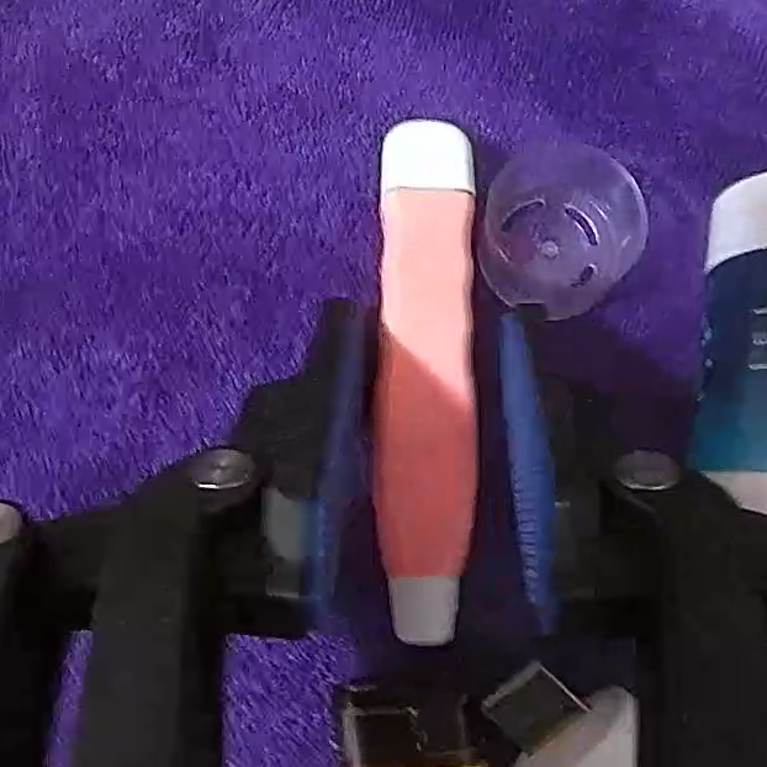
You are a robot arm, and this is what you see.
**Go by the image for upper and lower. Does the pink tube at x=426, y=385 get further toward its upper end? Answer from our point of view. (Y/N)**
Y

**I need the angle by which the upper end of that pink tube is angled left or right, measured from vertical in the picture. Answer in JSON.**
{"direction": "right", "degrees": 1}

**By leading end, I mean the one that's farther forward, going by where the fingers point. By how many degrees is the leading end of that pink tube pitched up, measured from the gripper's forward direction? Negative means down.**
48

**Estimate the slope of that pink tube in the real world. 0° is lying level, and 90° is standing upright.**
0°

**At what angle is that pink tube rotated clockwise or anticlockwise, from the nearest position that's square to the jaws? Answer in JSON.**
{"direction": "clockwise", "degrees": 1}

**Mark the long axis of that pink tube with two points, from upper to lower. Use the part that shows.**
x=429, y=122 and x=423, y=644

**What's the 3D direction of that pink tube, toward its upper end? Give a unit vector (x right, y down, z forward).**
(0.03, -0.99, 0.14)

